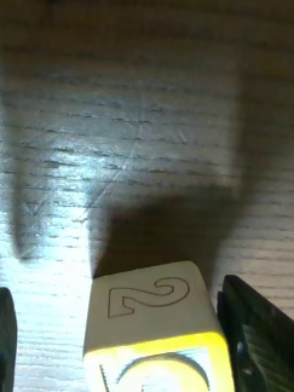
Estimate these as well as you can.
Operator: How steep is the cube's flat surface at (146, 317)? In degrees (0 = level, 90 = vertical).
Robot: 86°
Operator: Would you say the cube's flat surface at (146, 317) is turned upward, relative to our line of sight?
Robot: yes
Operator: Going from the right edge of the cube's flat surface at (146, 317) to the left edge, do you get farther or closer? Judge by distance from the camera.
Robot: farther
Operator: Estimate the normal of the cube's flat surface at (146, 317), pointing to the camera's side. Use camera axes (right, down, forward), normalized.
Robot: (-0.17, -0.81, -0.55)
